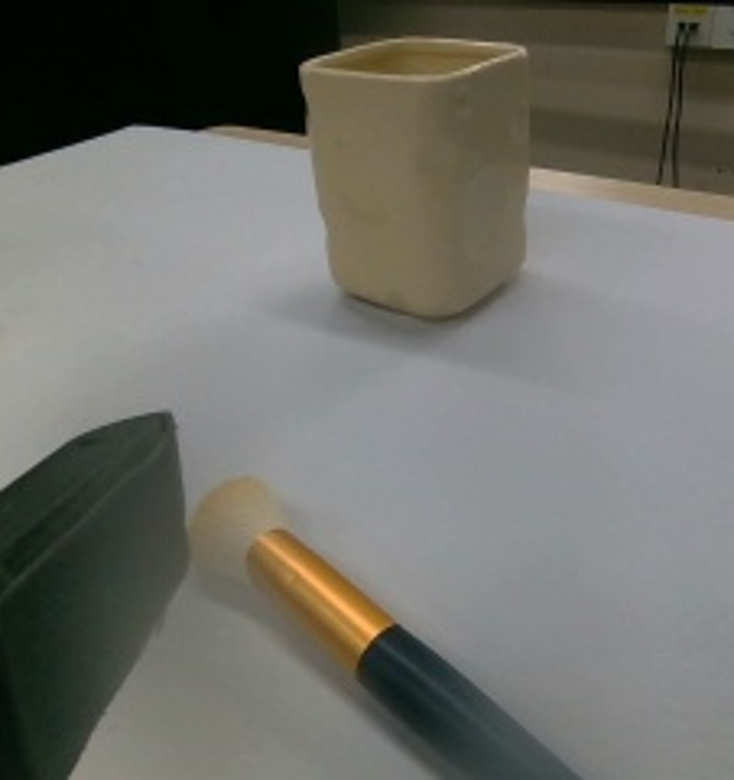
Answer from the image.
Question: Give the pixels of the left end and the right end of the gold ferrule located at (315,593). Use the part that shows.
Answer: (258,541) and (374,646)

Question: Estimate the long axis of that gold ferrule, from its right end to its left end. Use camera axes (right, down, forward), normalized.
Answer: x=-0.67, y=-0.42, z=0.62

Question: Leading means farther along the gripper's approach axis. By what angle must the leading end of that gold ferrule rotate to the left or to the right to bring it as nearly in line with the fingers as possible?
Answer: Turn it 49 degrees right.

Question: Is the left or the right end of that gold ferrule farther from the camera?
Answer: Left.

